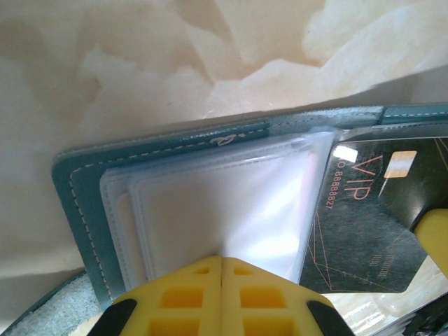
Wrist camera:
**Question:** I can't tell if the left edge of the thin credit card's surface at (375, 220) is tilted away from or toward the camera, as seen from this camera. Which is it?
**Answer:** toward the camera

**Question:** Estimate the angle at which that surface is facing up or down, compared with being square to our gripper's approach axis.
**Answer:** 4 degrees down

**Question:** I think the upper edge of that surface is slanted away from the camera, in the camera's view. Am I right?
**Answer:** no

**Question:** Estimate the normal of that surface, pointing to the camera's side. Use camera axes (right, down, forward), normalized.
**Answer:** x=0.16, y=0.49, z=-0.86

